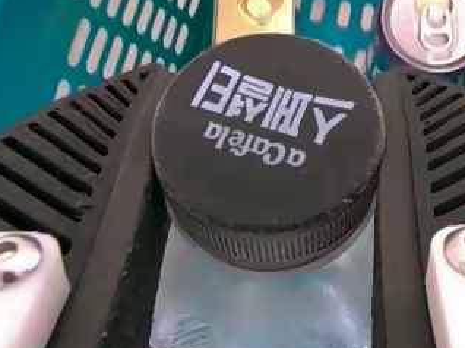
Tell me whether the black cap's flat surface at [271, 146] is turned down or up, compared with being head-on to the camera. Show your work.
Normal (right, down, forward): x=-0.12, y=-0.43, z=-0.89
Result: Up
